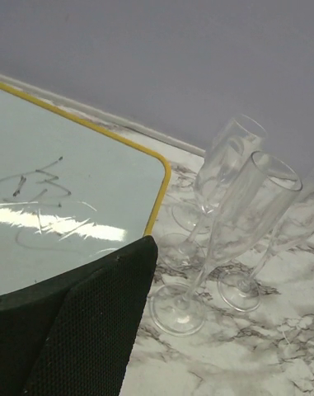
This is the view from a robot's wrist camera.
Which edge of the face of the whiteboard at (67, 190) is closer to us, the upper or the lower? Lower.
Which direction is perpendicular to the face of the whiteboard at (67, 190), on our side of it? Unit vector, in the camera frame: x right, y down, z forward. [0.24, -0.27, -0.93]
